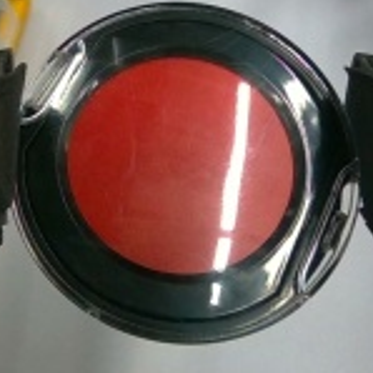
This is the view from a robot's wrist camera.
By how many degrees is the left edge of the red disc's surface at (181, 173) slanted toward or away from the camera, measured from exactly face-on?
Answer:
6° toward the camera.
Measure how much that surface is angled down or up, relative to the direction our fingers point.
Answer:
45° up.
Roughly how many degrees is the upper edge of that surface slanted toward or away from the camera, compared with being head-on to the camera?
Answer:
17° away from the camera.
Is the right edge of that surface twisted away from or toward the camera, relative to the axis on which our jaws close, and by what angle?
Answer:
1° away from the camera.
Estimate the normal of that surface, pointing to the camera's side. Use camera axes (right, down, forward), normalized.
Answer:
[0.11, -0.27, -0.96]
